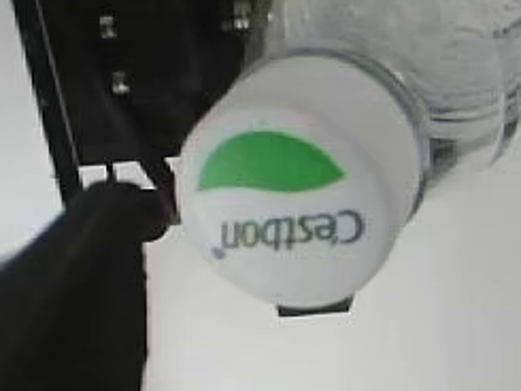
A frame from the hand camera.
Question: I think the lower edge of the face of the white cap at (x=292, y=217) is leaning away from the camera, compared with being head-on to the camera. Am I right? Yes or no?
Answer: yes

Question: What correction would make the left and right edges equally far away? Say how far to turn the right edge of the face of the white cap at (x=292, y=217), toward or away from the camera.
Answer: turn it 22° away from the camera

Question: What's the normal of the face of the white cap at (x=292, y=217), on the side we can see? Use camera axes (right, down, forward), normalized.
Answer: [-0.36, 0.46, -0.81]

